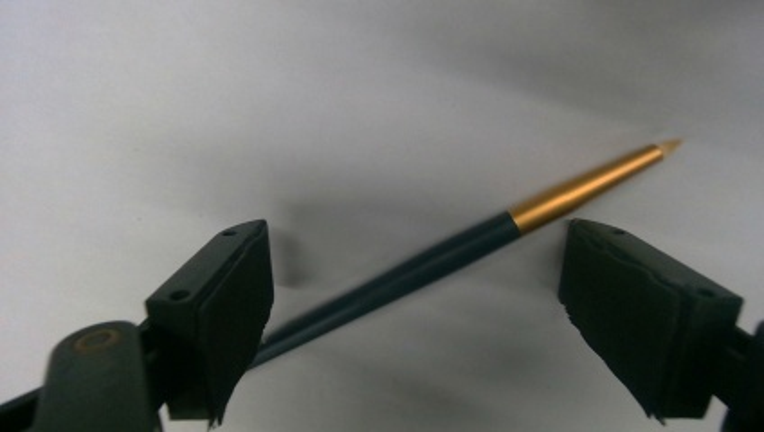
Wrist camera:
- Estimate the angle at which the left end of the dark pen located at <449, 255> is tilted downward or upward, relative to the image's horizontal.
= down by 27°
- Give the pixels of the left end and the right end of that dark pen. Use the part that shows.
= <247, 357> and <677, 140>
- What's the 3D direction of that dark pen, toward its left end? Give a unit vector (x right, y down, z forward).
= [-0.86, 0.47, 0.18]
